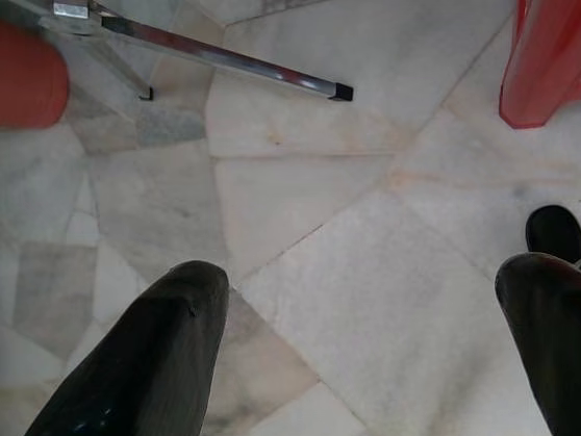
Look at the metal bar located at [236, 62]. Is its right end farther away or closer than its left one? Farther away.
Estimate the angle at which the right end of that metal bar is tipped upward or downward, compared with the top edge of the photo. Downward by 16°.
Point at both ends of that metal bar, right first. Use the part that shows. [353, 95] and [96, 22]
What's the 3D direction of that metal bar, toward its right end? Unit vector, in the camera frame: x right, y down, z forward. x=0.86, y=0.05, z=0.50
